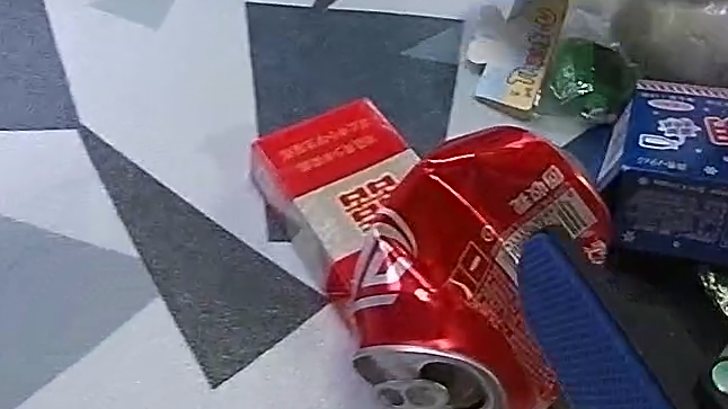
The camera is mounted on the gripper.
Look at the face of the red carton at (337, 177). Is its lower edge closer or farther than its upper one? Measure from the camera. closer
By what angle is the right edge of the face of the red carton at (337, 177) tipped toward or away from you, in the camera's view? away from me by 9 degrees
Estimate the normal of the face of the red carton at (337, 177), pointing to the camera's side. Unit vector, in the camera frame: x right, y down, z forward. x=0.15, y=-0.58, z=-0.80
